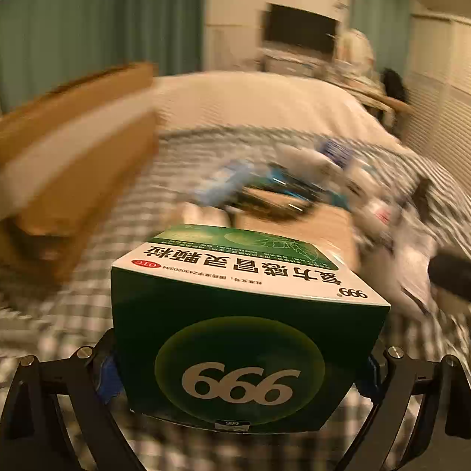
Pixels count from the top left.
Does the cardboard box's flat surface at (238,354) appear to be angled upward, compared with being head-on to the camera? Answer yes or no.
no

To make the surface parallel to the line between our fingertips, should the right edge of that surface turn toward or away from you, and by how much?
turn it away from me by 2°

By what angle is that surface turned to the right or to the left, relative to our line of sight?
left by 1°

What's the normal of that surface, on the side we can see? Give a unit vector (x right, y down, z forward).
[-0.03, 0.18, -0.98]

